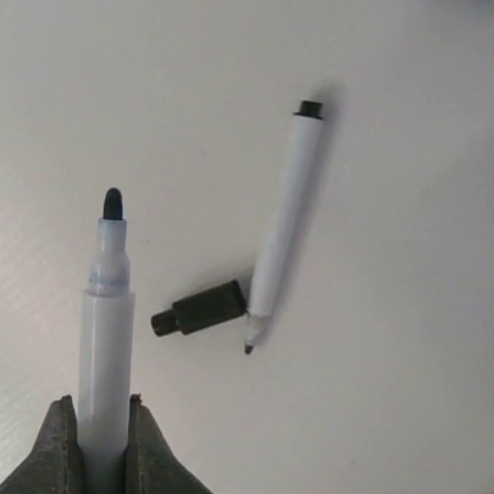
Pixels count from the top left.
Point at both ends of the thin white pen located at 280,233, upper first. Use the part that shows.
315,102 and 247,353
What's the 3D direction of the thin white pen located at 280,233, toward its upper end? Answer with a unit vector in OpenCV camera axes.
(0.23, -0.97, -0.10)
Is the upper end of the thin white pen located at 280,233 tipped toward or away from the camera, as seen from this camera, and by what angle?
Toward the camera by 4°.
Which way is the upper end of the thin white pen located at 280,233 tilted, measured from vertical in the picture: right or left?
Right.
